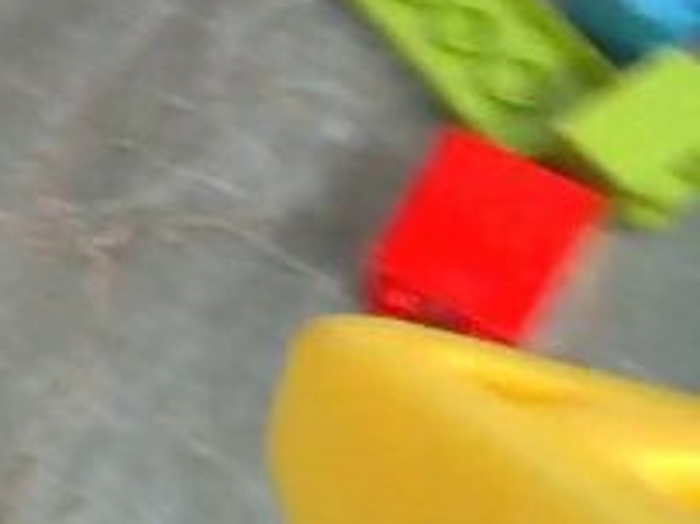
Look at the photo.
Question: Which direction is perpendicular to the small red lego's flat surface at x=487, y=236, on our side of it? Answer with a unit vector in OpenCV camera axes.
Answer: (0.08, -0.23, -0.97)

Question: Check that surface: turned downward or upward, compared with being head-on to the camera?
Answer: Upward

